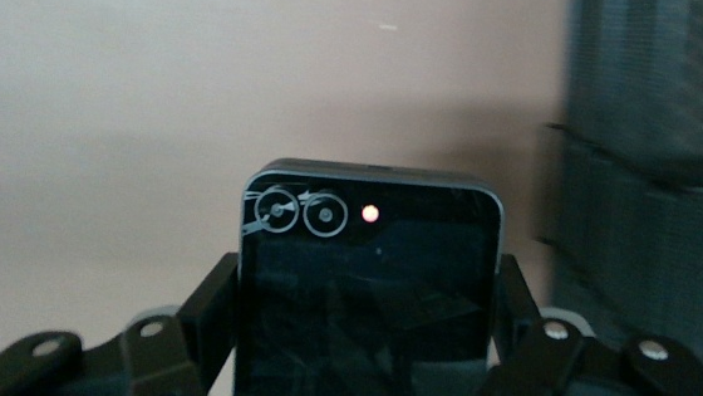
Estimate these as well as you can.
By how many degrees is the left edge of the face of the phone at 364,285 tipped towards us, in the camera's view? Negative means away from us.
-4
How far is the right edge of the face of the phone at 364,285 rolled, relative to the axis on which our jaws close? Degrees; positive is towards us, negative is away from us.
0
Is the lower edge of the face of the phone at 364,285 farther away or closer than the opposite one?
Farther away
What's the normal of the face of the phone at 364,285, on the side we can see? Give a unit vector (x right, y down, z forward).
(-0.10, 0.28, -0.96)
